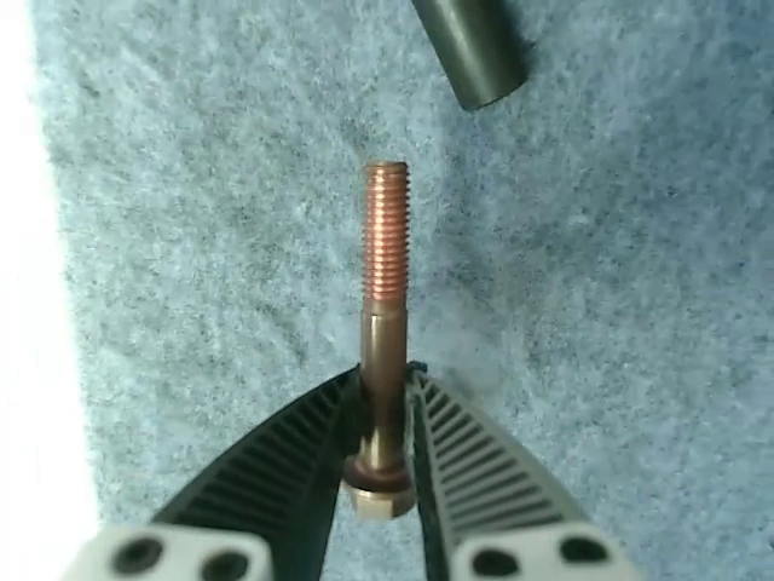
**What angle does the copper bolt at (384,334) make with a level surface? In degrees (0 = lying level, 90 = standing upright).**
16°.

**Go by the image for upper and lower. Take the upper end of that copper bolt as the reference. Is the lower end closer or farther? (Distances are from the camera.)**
Farther.

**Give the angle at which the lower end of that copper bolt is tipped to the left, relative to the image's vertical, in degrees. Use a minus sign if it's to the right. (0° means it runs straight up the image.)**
1

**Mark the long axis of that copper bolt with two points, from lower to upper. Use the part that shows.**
(380,517) and (387,162)

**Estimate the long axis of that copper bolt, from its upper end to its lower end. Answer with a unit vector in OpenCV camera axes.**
x=-0.02, y=0.98, z=0.18

